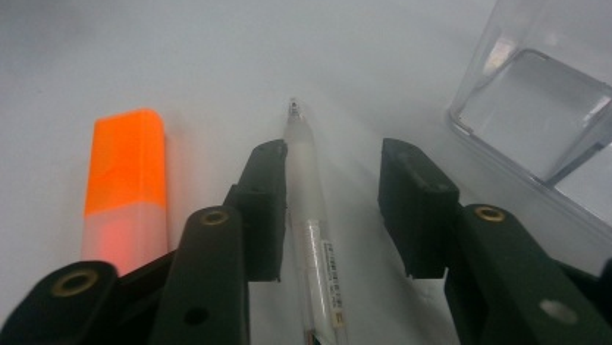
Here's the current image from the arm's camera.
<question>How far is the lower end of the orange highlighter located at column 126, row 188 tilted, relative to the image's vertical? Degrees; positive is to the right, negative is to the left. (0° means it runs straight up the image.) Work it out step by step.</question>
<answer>Ends: lower column 120, row 274; upper column 132, row 106
Result: -4</answer>
